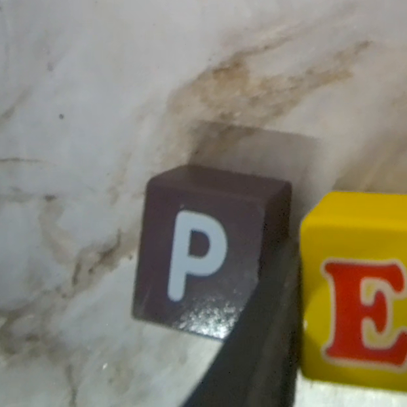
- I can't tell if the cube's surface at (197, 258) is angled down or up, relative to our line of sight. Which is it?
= Down
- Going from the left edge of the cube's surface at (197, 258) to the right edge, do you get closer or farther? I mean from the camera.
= Closer
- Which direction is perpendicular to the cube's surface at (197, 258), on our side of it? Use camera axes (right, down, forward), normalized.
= (-0.52, 0.25, -0.81)
